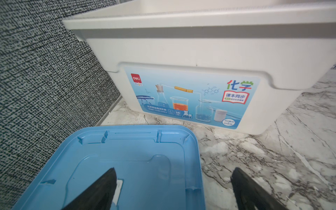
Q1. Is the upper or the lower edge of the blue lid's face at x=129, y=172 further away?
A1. upper

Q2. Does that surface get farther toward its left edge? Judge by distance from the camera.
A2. yes

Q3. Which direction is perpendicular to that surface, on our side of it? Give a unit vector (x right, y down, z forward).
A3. (-0.12, -0.72, -0.68)

